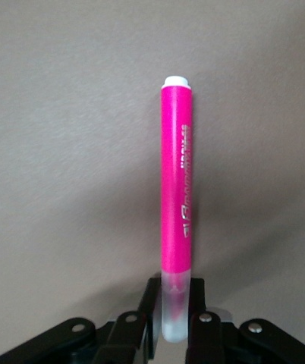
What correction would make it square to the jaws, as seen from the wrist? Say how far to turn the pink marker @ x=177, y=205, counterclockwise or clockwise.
Turn it counterclockwise by 2 deg

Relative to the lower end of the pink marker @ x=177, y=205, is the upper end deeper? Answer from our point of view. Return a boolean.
False

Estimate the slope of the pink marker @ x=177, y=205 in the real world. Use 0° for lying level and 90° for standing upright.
0 deg

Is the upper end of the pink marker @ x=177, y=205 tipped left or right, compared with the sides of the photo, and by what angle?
Right by 1 deg

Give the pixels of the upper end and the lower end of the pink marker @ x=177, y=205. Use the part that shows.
x=178, y=76 and x=175, y=341

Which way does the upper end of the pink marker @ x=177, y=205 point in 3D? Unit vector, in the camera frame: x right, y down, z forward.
x=0.00, y=-0.99, z=-0.11

